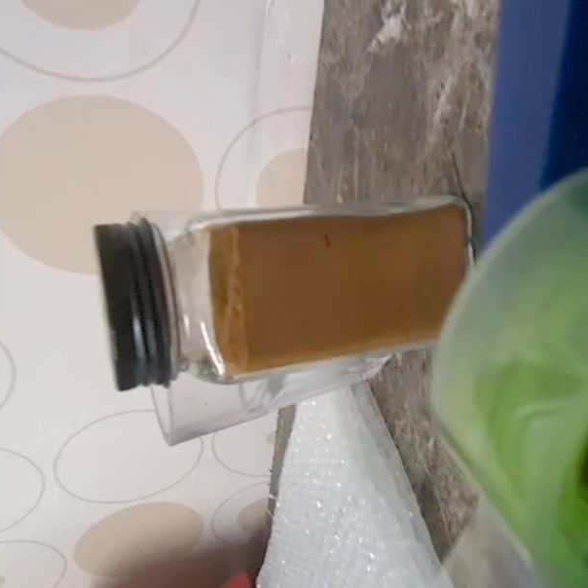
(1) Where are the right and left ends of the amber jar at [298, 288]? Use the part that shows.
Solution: [475, 259] and [105, 320]
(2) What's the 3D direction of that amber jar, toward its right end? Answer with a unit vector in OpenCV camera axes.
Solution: (0.96, -0.16, 0.24)
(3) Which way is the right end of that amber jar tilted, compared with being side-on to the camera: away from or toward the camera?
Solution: away
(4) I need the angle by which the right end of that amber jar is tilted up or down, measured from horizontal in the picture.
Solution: up by 9 degrees
